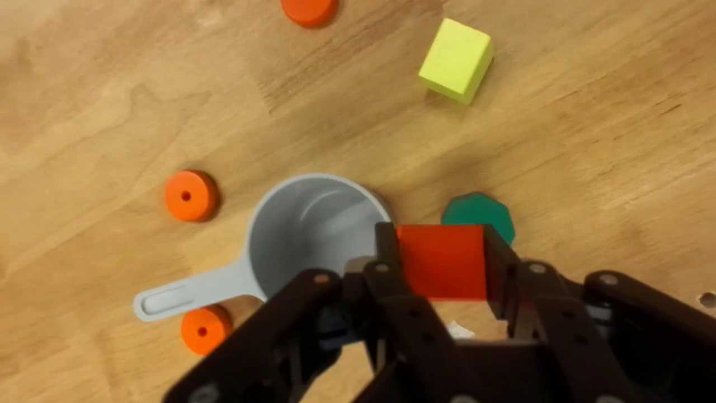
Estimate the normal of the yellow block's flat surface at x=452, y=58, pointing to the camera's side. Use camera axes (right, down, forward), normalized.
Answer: (-0.24, 0.06, -0.97)
